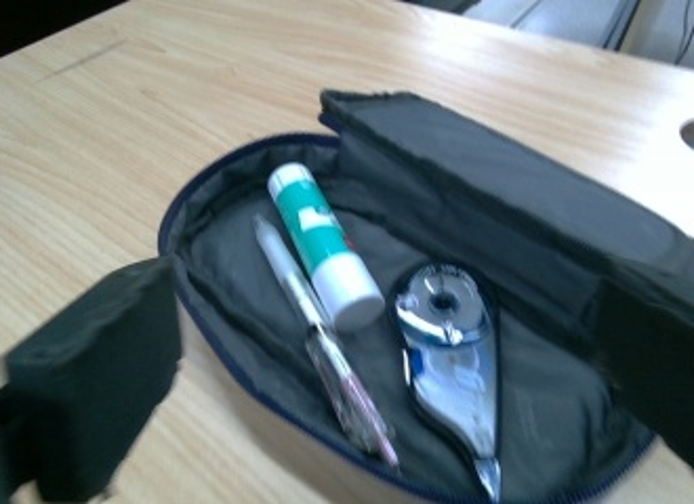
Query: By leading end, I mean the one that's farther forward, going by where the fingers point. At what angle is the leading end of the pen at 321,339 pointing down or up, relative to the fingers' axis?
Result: up by 35°
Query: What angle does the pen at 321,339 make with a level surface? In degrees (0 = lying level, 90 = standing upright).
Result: 3°
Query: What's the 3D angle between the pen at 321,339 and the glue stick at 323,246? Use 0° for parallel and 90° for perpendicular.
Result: 3°
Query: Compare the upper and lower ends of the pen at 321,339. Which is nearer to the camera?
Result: the lower end
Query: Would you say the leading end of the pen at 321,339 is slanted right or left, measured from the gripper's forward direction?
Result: left
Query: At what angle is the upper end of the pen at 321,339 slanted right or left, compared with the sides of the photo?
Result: left by 26°
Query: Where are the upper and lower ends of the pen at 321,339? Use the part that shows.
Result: 259,214 and 388,474
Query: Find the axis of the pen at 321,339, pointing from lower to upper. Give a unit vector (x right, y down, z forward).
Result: x=-0.43, y=-0.72, z=0.54
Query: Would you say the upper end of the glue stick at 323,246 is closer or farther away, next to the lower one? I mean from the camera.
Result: farther away
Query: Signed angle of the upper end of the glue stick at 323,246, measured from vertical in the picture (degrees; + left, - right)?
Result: 28
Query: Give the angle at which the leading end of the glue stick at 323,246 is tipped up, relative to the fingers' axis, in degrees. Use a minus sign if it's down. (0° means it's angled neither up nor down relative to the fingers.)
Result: 33
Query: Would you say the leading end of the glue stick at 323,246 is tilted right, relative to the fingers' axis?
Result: no
